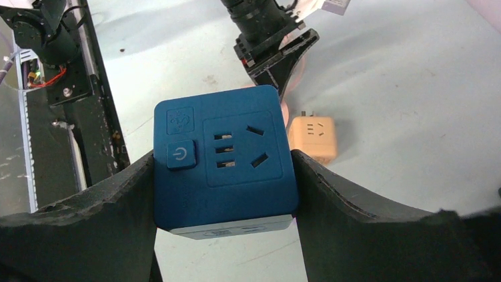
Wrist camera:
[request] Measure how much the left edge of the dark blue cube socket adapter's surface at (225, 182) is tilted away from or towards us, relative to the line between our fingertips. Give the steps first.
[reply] Normal (right, down, forward): (-0.05, -0.32, -0.95)
Line between the fingertips: (1.00, -0.01, 0.07)
Result: away from us by 6°
